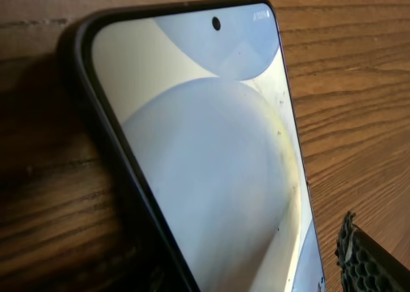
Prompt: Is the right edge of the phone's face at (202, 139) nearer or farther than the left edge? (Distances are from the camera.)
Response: farther

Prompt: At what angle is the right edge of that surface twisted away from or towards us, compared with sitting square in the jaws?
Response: 46° away from us

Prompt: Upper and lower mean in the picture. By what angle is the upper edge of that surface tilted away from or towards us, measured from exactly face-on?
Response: 4° towards us

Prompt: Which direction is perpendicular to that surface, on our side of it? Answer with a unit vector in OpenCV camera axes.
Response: x=0.57, y=0.08, z=-0.82

